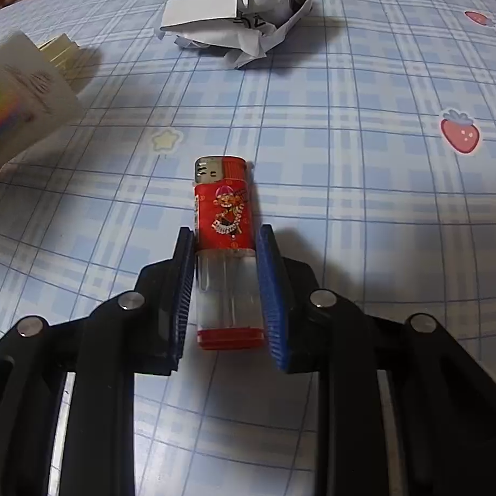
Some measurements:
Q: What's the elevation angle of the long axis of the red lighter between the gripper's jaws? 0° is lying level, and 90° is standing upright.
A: 2°
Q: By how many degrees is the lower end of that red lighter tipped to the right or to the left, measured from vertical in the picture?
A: right by 3°
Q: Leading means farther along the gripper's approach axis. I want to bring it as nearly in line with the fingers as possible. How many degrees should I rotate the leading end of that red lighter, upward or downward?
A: turn it down by 38°
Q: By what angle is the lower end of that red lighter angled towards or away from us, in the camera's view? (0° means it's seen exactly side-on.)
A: towards by 23°
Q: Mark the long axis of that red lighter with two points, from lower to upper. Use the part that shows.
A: (230, 349) and (219, 155)
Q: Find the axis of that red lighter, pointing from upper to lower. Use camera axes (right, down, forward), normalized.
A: (0.08, 0.93, -0.36)
